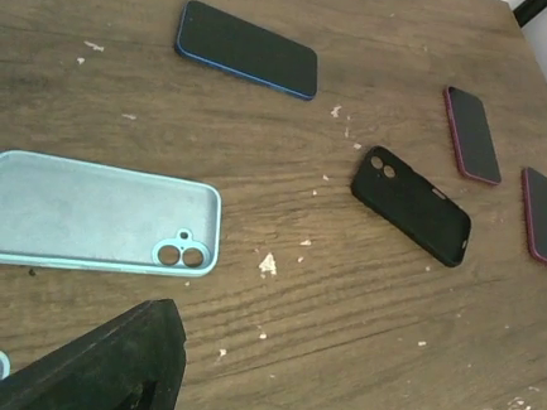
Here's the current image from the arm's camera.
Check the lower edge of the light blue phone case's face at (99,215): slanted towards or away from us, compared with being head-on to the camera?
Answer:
towards us
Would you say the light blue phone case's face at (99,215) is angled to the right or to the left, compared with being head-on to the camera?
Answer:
to the right
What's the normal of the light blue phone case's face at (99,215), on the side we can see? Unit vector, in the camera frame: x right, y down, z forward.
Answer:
[0.40, -0.37, -0.84]
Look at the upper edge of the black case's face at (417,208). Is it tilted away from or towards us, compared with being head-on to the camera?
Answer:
away from us
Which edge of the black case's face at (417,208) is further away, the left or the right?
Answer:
the right edge
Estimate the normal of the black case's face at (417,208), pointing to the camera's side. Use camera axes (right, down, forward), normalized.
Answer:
[0.39, -0.39, -0.83]
